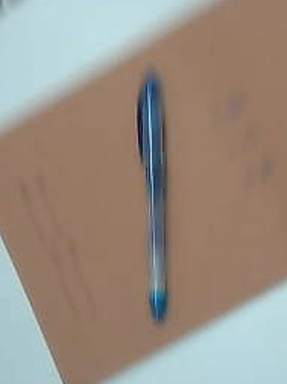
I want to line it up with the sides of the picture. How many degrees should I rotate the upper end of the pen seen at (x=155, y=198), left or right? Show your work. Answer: Ends: upper (x=149, y=73); lower (x=160, y=322)
Result: turn it 3 degrees right
